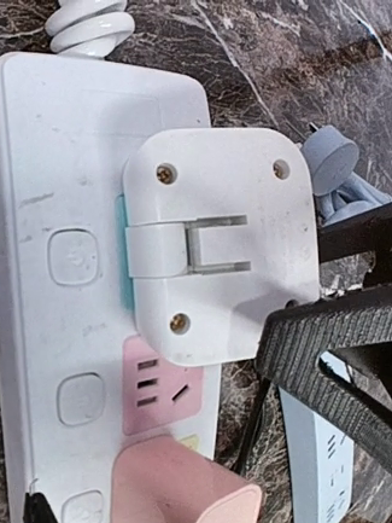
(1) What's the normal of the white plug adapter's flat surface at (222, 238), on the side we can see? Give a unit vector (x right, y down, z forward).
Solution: [0.33, 0.03, -0.94]
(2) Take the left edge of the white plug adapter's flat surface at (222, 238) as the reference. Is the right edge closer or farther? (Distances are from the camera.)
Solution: Farther.
